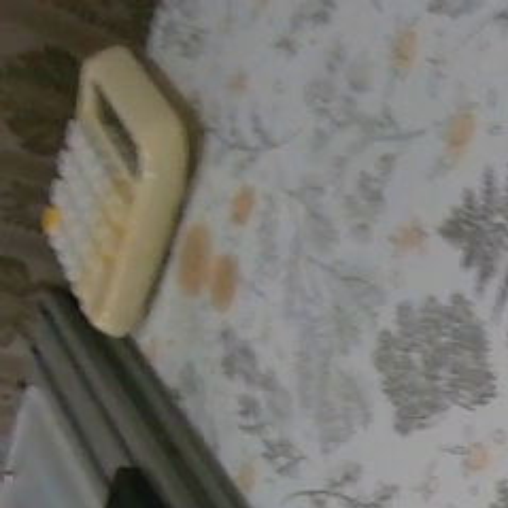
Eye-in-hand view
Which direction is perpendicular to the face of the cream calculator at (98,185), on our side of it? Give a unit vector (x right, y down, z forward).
(-0.87, -0.23, -0.43)
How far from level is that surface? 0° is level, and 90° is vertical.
2°
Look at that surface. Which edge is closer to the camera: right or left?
Right
